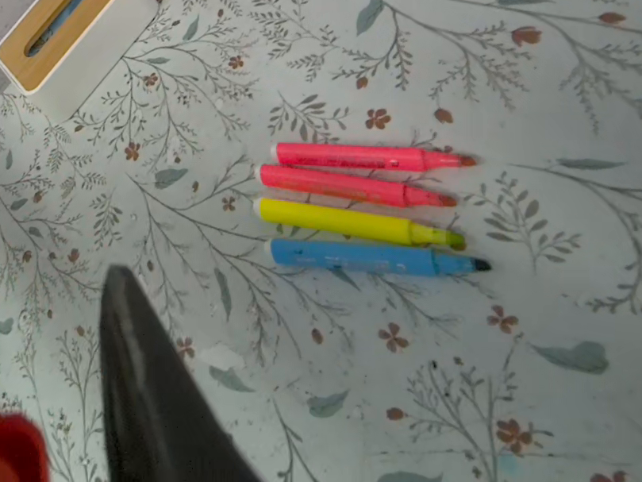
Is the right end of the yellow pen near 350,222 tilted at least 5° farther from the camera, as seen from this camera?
no

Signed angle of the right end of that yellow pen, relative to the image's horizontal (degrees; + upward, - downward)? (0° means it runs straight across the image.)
-10

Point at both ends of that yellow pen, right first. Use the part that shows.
464,242 and 255,206

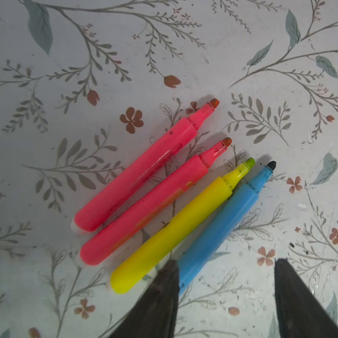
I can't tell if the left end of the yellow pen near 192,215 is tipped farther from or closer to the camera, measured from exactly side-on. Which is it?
farther

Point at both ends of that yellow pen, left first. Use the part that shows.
112,288 and 253,159

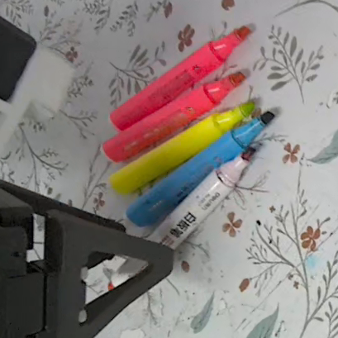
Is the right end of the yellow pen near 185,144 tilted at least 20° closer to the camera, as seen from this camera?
yes

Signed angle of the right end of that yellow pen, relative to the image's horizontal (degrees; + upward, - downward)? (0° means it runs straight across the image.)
31

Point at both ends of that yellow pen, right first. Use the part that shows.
254,103 and 113,189

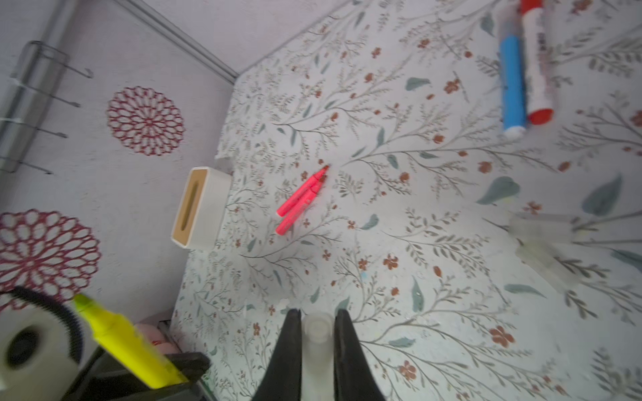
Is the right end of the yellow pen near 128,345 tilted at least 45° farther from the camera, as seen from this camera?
no

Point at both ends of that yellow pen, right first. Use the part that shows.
178,393 and 75,295

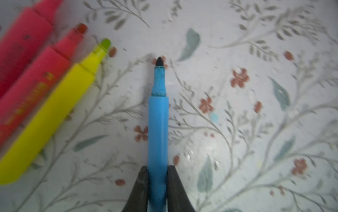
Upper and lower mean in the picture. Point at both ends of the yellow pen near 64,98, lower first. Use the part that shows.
0,184 and 108,39

